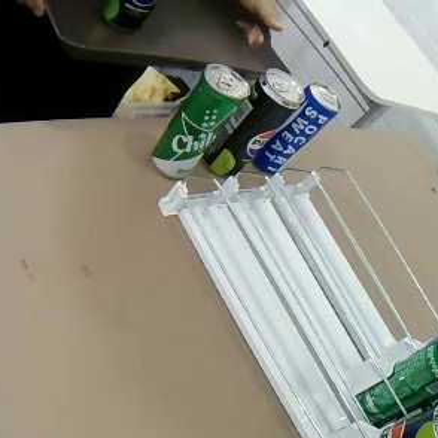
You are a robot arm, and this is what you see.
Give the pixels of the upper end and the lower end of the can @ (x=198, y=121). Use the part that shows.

(x=234, y=71) and (x=163, y=173)

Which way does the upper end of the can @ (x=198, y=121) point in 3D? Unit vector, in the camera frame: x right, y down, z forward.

(0.47, -0.59, -0.66)

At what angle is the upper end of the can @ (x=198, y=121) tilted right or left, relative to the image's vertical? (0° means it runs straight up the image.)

Right by 34 deg

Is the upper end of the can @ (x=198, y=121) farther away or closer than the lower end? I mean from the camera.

Closer

